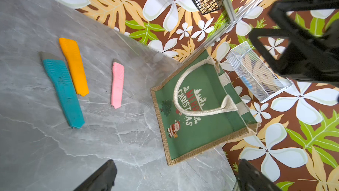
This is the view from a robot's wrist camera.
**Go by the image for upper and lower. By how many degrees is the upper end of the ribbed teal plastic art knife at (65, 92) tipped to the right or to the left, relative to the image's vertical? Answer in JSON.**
{"direction": "left", "degrees": 21}

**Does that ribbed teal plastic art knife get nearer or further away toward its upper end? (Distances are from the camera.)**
Further away

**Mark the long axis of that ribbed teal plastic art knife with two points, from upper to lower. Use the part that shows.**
(50, 51) and (79, 128)

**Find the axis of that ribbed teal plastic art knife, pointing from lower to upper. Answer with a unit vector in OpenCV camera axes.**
[-0.45, -0.88, 0.16]

